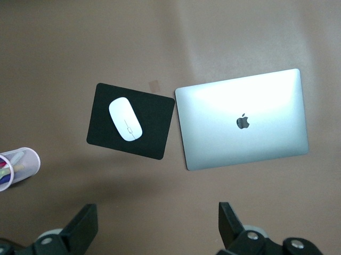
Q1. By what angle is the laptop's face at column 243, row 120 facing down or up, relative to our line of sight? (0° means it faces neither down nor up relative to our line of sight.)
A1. Down by 2°.

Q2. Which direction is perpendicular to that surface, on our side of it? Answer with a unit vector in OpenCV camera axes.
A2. [-0.07, 0.07, -1.00]

